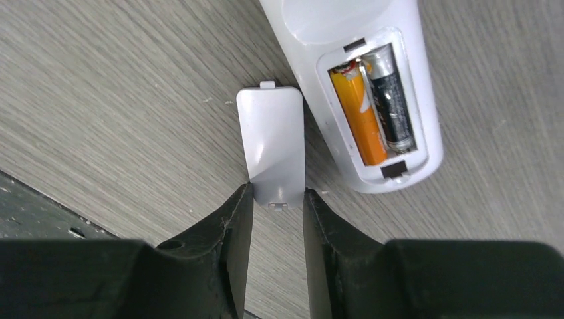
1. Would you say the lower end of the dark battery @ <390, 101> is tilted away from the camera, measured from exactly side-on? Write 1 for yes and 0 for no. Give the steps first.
Ends: lower <402, 152>; upper <377, 48>
Axis, upper to lower (right, down, forward): (0.41, 0.72, 0.56)
Result: 1
